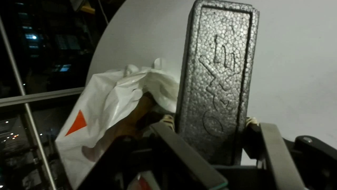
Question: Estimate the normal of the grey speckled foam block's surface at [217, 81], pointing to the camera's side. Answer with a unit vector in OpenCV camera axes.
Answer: (0.02, 0.05, -1.00)

